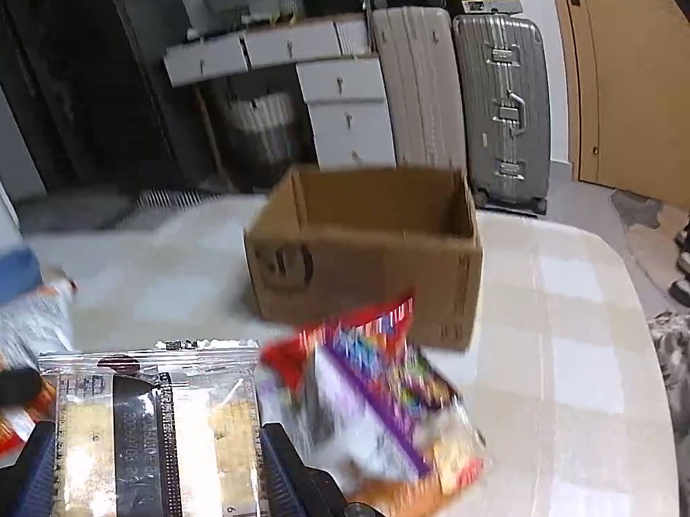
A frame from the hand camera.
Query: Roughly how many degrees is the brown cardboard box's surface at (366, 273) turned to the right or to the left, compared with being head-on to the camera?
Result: to the left by 14 degrees
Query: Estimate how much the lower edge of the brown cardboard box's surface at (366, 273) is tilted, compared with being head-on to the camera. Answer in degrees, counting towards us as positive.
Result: -33
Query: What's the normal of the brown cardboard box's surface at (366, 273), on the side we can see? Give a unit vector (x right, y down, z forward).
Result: x=-0.25, y=0.50, z=-0.83
